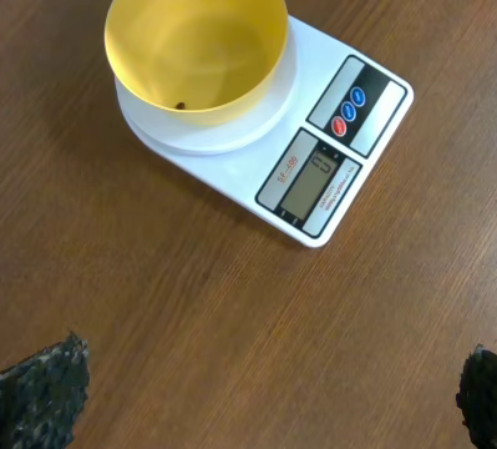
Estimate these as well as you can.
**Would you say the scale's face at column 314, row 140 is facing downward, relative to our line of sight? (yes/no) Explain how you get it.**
Normal (right, down, forward): [-0.03, -0.15, -0.99]
Result: no

